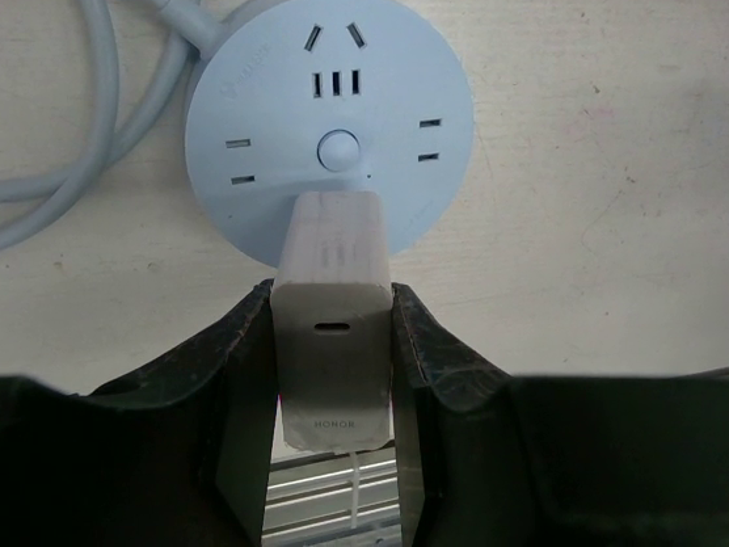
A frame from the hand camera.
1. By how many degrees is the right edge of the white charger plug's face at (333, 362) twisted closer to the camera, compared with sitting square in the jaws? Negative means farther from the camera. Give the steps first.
Normal (right, down, forward): [-0.01, 0.43, -0.90]
Line between the fingertips: [1.00, 0.00, 0.01]
Result: 1
